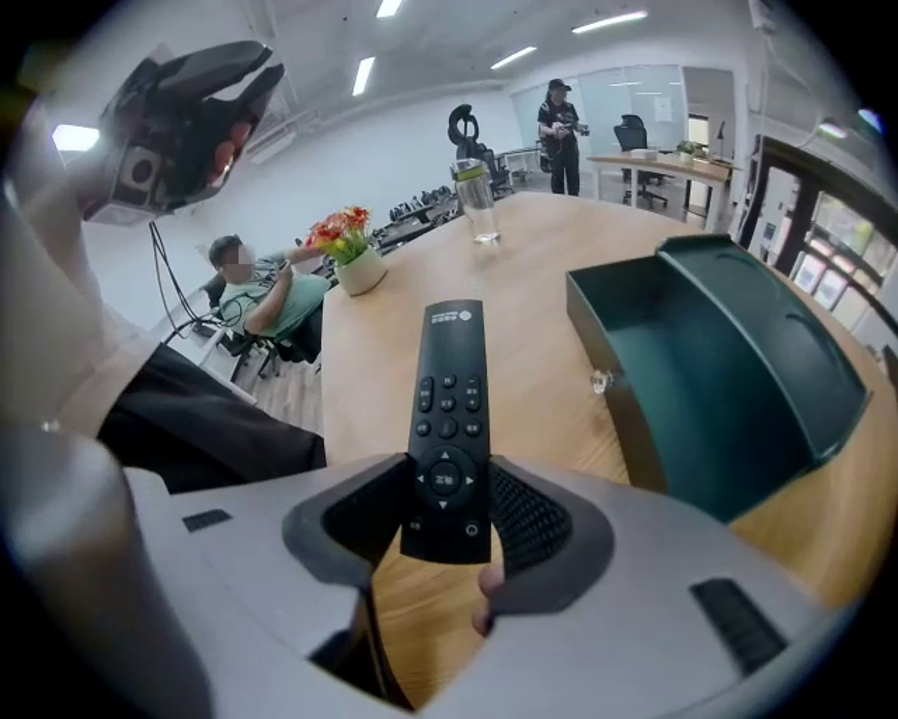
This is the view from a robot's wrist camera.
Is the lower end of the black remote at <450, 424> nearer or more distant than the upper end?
Nearer
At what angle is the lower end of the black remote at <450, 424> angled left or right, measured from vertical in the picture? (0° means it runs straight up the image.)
2 deg left
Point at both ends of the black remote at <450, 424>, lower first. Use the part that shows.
<446, 563> and <453, 300>
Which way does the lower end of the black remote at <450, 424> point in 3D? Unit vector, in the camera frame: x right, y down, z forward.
[-0.03, 0.89, -0.45]
